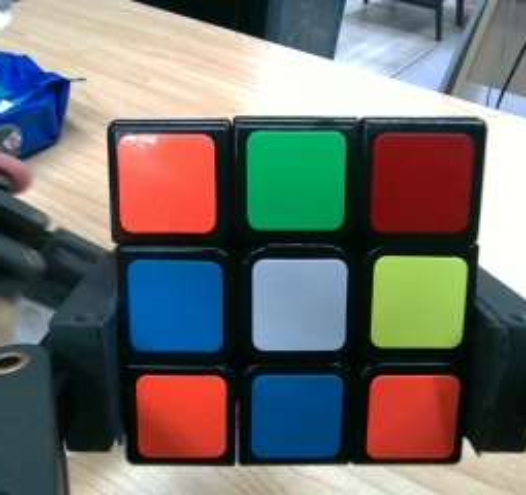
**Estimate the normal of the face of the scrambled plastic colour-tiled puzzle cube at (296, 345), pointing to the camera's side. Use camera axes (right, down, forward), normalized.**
x=0.04, y=0.16, z=-0.99

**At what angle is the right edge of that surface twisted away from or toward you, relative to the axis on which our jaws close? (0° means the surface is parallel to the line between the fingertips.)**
1° toward

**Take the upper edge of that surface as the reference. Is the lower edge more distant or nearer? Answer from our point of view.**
More distant

